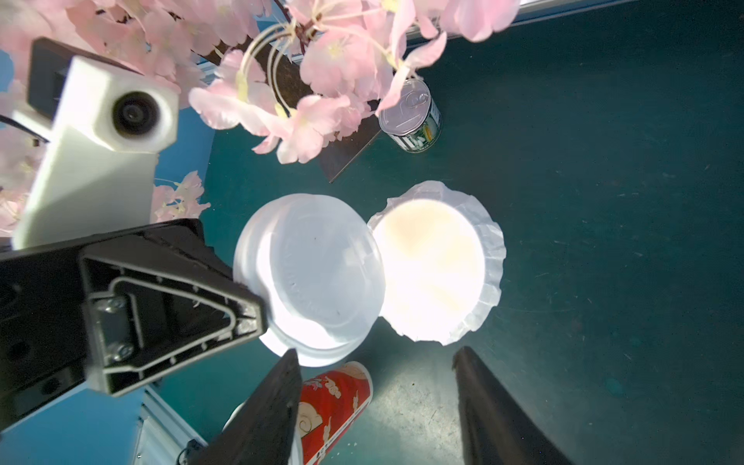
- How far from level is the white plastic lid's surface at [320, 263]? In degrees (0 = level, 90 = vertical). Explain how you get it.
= Normal (right, down, forward): [0.66, -0.19, -0.73]
Up: [-0.47, -0.13, -0.87]
Result: 70 deg
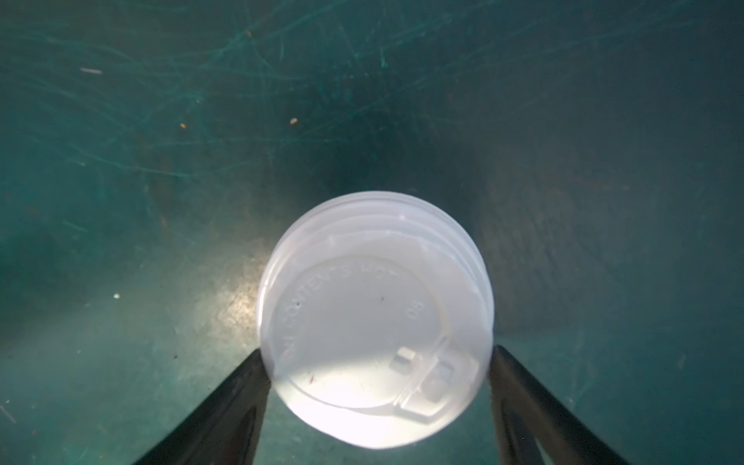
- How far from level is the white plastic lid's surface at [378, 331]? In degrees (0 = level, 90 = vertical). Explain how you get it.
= Normal (right, down, forward): [-0.02, 0.17, -0.98]
Up: [0.02, 0.29, -0.96]
Result: 7 deg
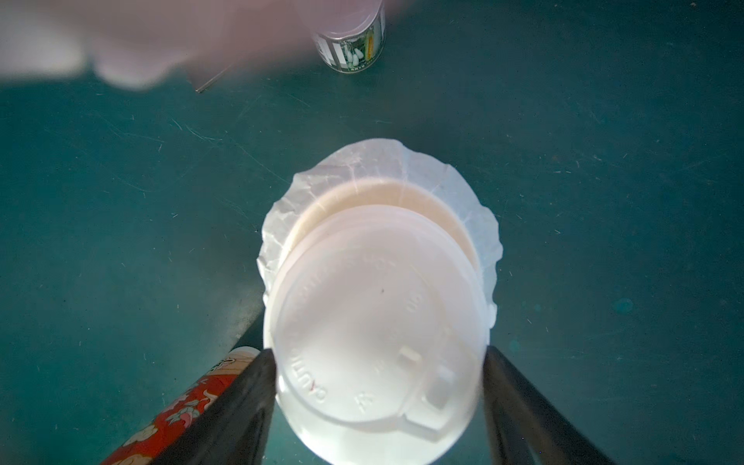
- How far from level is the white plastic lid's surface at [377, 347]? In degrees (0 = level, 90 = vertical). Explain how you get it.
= Normal (right, down, forward): [-0.04, -0.09, -1.00]
Up: [-0.06, 0.11, -0.99]
Result: 11 deg
